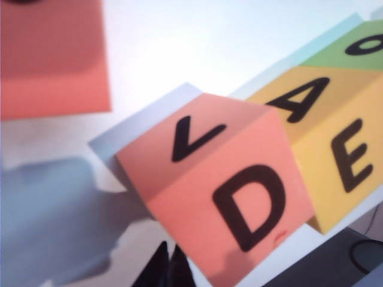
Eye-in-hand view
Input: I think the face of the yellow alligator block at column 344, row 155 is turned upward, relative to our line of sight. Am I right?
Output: No.
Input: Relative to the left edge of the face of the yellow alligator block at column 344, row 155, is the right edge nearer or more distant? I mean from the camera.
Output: More distant.
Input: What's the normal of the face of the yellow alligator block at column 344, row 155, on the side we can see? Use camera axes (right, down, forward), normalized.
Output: [0.39, 0.25, -0.89]
